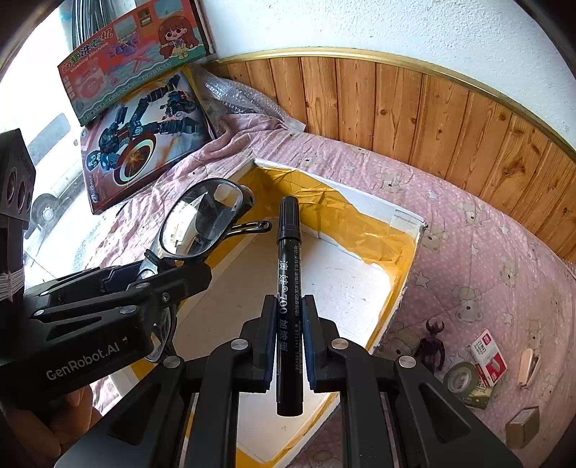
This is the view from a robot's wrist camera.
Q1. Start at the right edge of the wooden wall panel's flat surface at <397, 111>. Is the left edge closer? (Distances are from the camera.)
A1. nope

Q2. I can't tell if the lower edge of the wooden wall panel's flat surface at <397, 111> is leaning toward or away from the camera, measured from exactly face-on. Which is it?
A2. away from the camera

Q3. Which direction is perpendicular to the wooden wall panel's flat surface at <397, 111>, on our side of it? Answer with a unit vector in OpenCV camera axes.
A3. (-0.61, 0.67, -0.42)

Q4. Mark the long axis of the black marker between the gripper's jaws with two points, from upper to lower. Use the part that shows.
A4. <287, 196> and <290, 416>

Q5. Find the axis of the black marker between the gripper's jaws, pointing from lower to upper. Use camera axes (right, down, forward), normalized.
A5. (-0.01, -0.85, 0.52)

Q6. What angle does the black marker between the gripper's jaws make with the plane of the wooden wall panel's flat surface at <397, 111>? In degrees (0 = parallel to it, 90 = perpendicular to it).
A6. 52°

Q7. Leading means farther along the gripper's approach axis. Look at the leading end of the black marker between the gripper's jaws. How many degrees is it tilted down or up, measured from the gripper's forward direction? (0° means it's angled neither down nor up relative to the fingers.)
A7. up by 46°

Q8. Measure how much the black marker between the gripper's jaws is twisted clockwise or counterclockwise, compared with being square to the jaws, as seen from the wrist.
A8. counterclockwise by 1°

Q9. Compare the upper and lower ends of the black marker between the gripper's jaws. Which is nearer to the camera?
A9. the lower end

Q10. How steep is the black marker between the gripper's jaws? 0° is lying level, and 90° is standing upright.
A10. 5°

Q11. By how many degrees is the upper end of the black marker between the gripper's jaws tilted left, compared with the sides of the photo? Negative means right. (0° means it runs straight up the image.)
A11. 1

